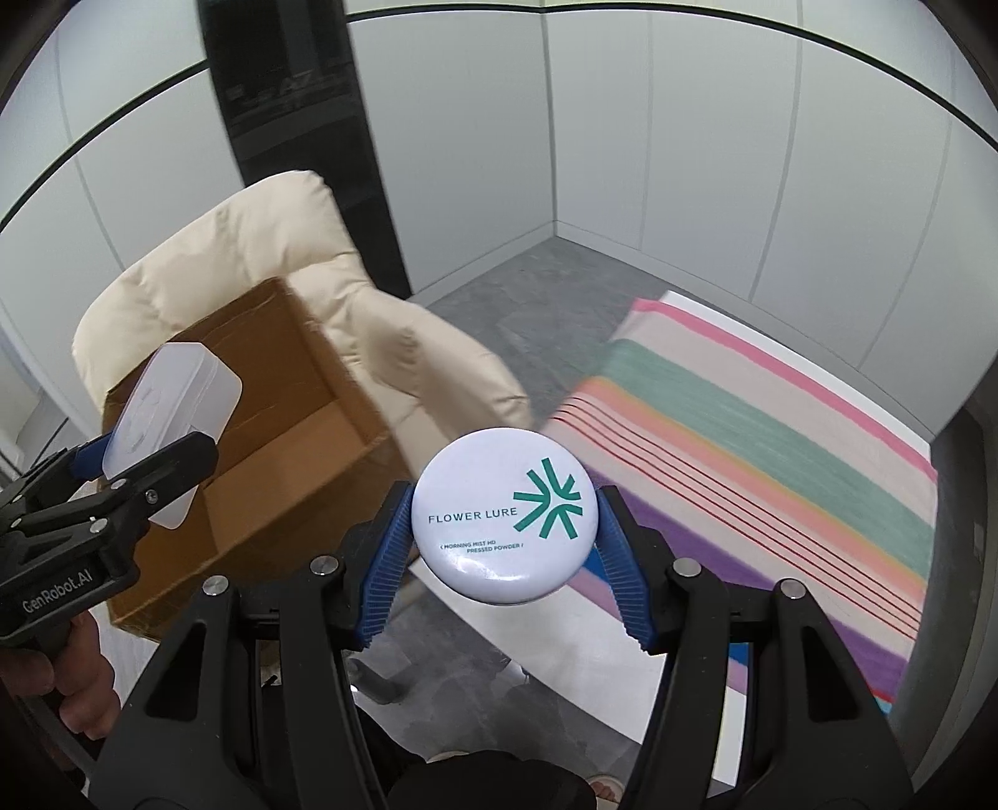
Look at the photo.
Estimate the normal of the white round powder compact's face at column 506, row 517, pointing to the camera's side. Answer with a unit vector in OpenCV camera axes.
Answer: [-0.04, -0.53, -0.85]
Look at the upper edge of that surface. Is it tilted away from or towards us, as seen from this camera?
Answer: away
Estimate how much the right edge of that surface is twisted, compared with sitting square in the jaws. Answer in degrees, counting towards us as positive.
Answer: 2
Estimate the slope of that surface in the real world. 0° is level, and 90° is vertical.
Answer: 6 degrees
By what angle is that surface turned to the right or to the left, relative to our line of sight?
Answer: 1 degree left
